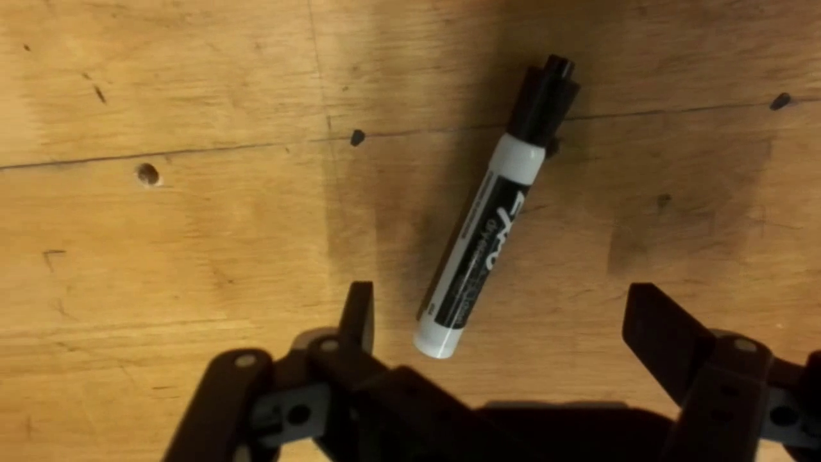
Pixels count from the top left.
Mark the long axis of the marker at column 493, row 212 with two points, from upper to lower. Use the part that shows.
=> column 563, row 58 and column 428, row 355
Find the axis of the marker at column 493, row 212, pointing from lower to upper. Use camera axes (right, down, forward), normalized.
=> (0.34, -0.87, -0.35)
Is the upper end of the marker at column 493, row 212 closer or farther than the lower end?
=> Closer
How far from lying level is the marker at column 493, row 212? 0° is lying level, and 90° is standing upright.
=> 2°
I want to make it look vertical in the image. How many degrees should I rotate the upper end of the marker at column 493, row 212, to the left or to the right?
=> Turn it 24° to the left
